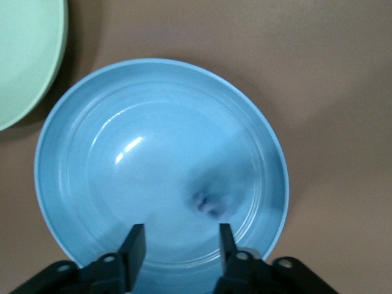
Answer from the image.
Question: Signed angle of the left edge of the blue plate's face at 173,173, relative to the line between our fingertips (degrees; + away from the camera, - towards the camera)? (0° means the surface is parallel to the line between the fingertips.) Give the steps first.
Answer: Normal (right, down, forward): x=-0.14, y=0.20, z=-0.97
Line between the fingertips: x=1.00, y=-0.01, z=0.00
Result: 9

